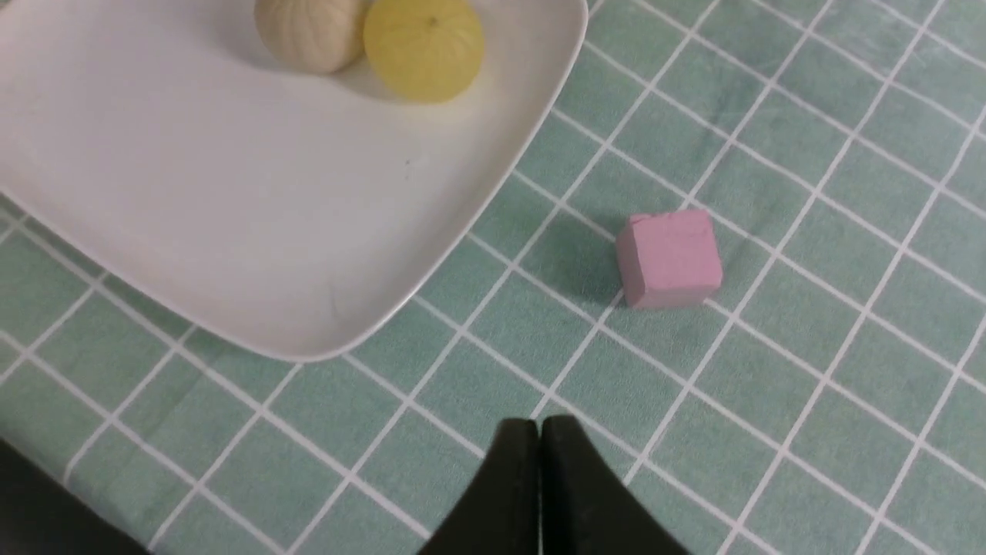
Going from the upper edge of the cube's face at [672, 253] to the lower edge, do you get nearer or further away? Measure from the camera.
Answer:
nearer
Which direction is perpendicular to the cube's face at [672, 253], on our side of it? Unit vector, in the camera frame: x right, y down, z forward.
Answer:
(0.02, -0.30, -0.95)
